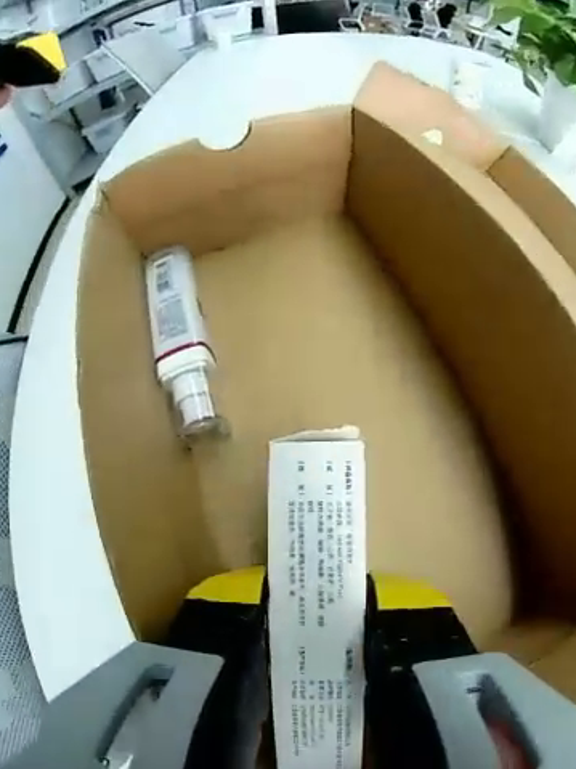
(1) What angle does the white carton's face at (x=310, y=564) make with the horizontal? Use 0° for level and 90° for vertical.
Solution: 1°
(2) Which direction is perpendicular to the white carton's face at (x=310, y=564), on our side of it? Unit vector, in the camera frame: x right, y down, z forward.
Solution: (-0.11, -0.40, -0.91)
